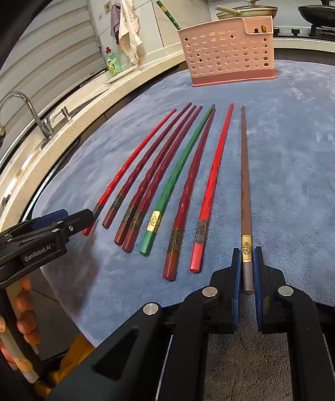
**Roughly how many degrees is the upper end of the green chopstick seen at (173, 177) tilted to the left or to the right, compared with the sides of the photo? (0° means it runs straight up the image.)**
26° to the right

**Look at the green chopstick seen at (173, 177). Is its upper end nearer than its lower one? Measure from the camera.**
no

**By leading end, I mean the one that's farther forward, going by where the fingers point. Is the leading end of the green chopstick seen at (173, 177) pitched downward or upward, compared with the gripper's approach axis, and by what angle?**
40° upward

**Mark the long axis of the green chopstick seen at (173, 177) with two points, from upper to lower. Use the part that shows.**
(214, 104) and (142, 254)

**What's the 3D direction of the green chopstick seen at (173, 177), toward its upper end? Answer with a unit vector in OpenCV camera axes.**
x=0.35, y=-0.80, z=0.50

